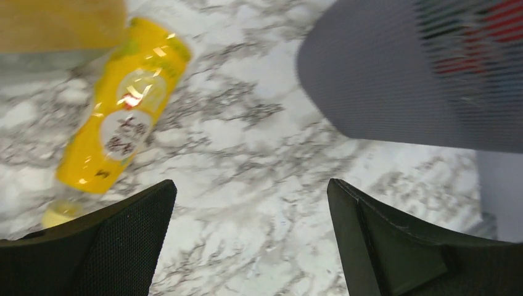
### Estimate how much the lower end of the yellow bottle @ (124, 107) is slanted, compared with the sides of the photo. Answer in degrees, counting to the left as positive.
29

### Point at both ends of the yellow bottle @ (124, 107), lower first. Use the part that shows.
(79, 190) and (167, 29)

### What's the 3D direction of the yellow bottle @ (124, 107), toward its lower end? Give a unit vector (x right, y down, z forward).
(-0.46, 0.89, -0.05)

